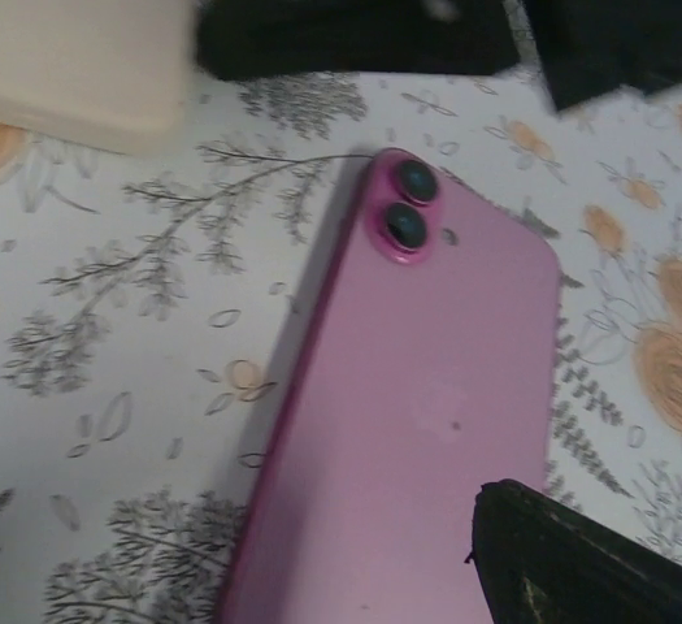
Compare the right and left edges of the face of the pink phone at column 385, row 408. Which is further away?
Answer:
The right edge.
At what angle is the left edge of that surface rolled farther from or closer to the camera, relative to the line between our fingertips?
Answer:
22 deg closer to the camera.
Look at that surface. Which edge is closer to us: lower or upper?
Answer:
The lower edge.
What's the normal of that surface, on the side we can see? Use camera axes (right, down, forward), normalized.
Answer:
x=0.56, y=-0.31, z=-0.77
